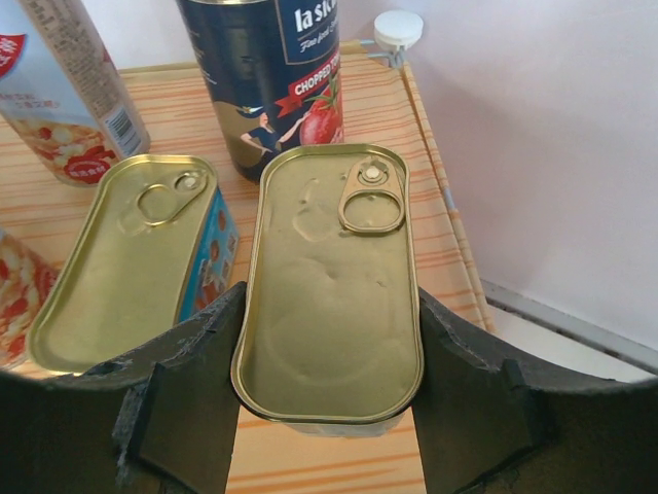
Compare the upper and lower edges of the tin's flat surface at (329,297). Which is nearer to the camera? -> The lower edge.
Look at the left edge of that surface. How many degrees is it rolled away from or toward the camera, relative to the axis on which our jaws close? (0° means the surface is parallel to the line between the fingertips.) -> 6° away from the camera.
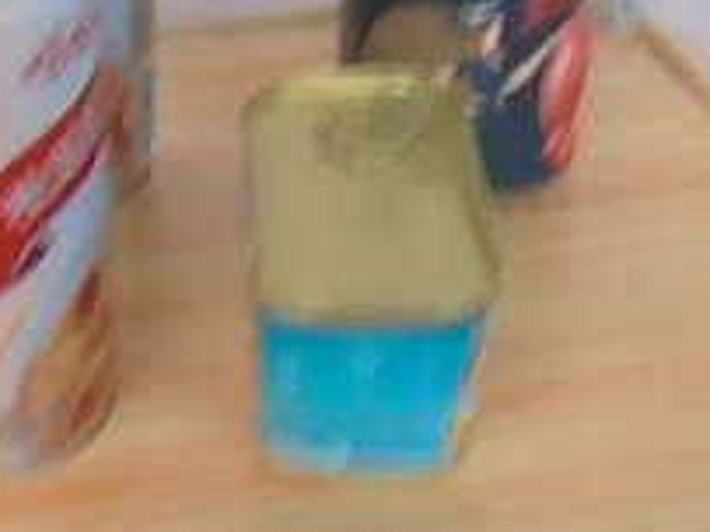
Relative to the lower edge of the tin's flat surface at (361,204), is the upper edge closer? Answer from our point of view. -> No.
